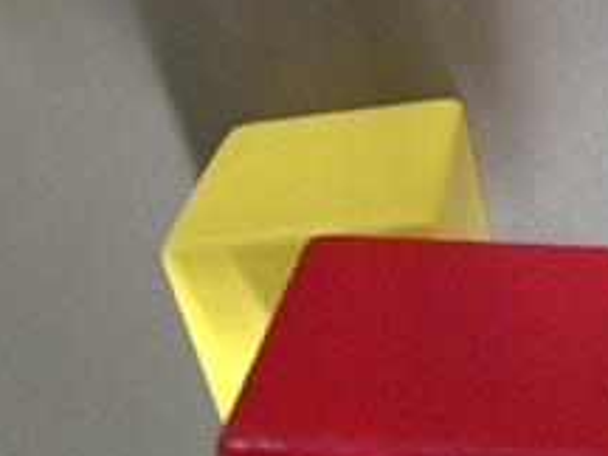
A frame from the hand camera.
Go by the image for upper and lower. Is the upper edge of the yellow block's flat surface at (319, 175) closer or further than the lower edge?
Further
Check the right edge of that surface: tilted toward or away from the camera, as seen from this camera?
Toward
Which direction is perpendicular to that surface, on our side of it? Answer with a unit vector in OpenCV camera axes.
(-0.21, -0.86, -0.46)
